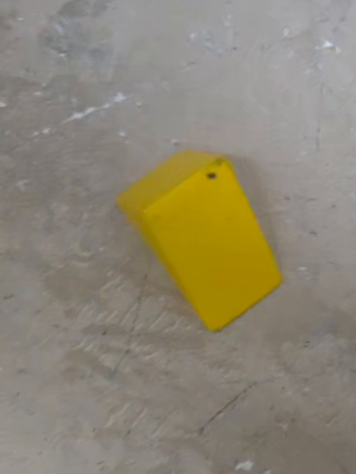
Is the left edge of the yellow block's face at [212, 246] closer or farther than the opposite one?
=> Closer
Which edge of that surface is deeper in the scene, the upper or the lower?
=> Lower
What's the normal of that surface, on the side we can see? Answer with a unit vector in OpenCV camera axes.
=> (0.25, 0.15, -0.96)
